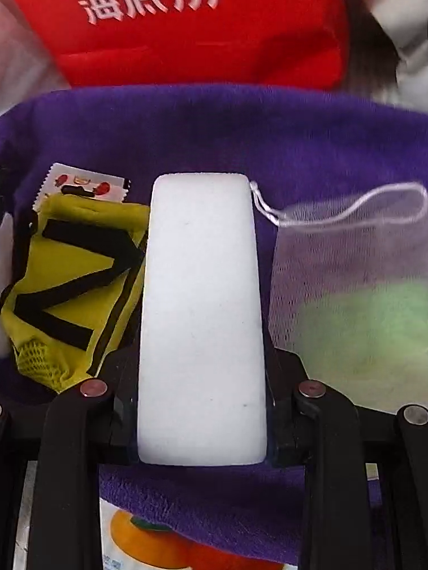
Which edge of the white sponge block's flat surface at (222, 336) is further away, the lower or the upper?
The upper edge
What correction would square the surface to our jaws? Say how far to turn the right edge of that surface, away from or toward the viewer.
Turn it away from the viewer by 3 degrees
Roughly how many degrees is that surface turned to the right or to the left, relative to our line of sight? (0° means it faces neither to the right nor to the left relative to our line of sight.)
0 degrees
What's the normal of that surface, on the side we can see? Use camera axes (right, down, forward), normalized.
(-0.03, -0.40, -0.92)
